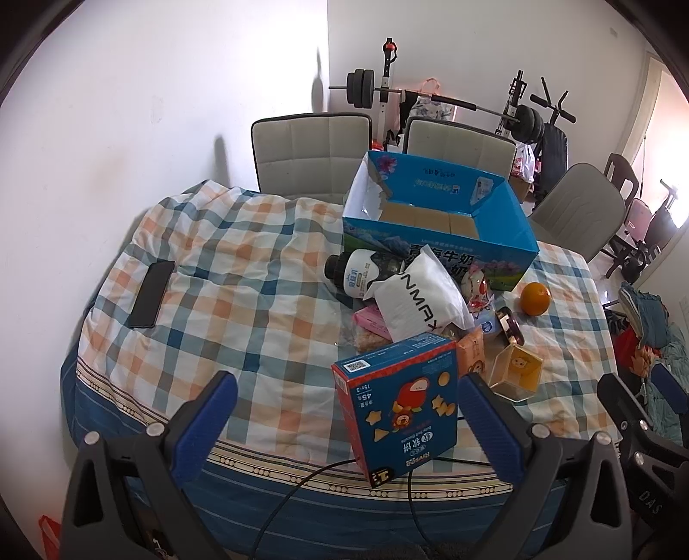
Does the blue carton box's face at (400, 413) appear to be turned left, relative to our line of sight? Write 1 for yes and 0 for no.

0

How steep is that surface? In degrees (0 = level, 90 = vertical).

42 degrees

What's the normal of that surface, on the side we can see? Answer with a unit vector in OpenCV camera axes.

[0.27, 0.04, -0.96]

